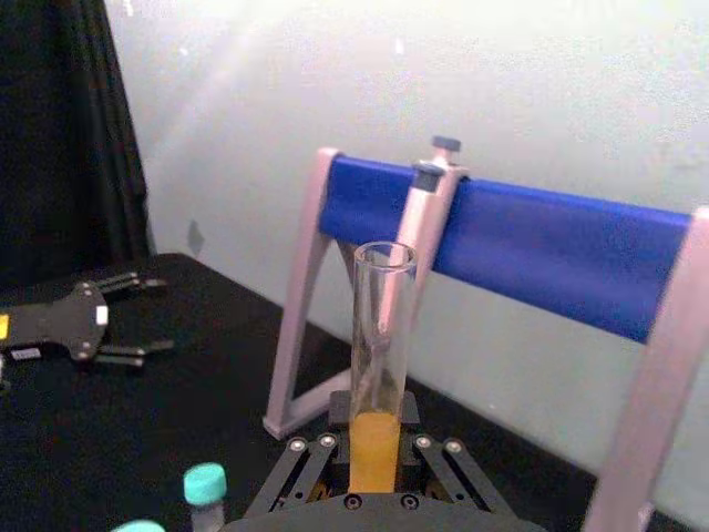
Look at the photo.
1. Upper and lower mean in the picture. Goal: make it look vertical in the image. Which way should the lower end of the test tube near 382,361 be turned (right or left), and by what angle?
turn it right by 5°
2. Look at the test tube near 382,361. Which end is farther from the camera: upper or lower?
the lower end
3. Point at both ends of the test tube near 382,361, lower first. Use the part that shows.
369,493 and 392,242
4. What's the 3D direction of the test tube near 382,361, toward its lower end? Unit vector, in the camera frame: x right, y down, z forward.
[-0.05, 0.91, 0.41]
